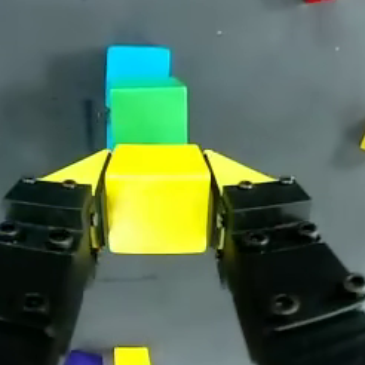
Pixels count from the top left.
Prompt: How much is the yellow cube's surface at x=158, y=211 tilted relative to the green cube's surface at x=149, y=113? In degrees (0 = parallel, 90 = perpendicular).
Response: 8°

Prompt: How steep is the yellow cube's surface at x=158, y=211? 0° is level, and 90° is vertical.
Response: 8°

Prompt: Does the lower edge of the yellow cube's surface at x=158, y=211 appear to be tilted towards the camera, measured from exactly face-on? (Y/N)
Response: N

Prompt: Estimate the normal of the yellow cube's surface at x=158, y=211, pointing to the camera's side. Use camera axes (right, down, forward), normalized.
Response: (0.08, 0.38, -0.92)

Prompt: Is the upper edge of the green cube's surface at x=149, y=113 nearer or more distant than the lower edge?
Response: nearer

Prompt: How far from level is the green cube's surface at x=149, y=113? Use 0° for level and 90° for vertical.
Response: 0°

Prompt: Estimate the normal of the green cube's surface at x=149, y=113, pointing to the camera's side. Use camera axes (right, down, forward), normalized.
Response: (0.20, 0.43, -0.88)

